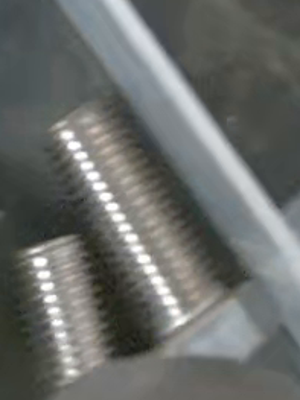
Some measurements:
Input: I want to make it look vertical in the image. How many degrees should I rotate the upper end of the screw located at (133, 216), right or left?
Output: Turn it 29 deg right
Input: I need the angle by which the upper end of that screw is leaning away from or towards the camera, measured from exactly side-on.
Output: 4 deg away
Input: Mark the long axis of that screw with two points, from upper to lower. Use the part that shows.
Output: (75, 110) and (192, 322)
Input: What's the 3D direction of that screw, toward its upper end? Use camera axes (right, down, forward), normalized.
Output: [-0.51, -0.86, 0.07]
